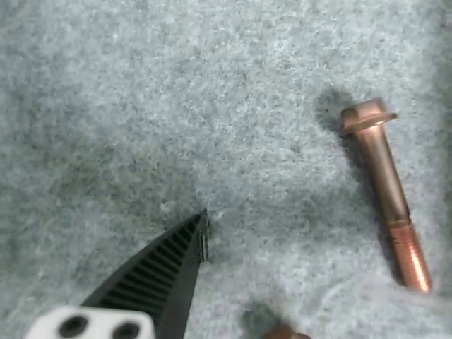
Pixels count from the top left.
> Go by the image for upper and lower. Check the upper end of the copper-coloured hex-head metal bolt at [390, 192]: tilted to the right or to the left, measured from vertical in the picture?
Left.
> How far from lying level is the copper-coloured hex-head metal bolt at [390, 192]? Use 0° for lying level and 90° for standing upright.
4 degrees.
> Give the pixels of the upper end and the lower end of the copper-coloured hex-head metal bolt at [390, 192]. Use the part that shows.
[361, 103] and [421, 292]
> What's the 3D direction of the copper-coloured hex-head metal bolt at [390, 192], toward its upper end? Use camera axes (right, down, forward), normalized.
x=-0.33, y=-0.94, z=-0.05
